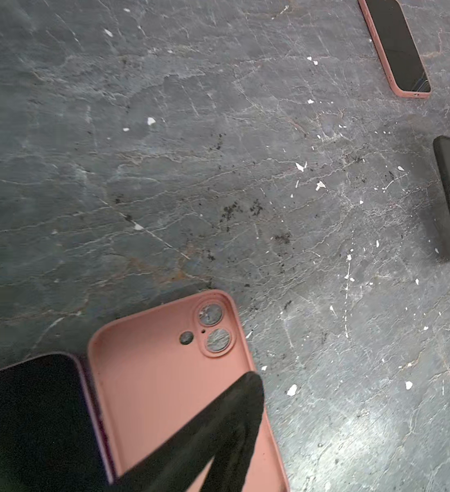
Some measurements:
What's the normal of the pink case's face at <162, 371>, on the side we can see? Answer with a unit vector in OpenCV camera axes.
x=0.05, y=-0.24, z=-0.97
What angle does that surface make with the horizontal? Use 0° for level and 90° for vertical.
1 degree.
